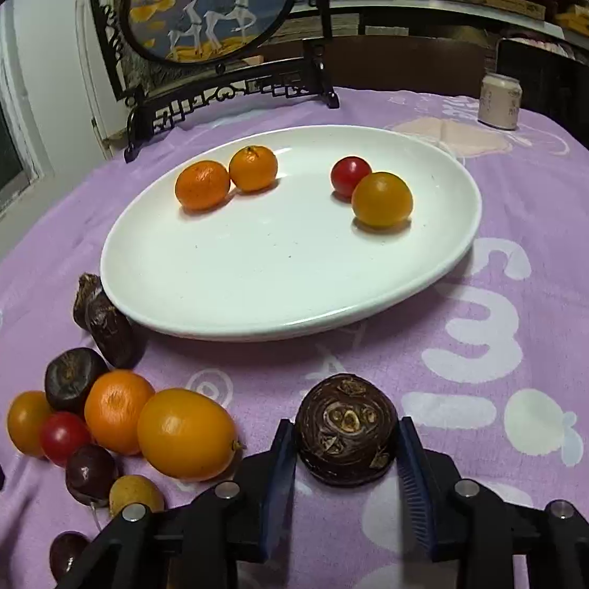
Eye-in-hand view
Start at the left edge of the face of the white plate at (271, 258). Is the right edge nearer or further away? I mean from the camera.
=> nearer
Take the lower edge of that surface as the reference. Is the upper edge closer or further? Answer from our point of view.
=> further
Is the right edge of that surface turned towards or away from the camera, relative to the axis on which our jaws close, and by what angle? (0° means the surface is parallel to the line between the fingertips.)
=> towards the camera by 2°
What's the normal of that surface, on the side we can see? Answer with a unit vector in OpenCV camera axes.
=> x=-0.16, y=-0.69, z=-0.70
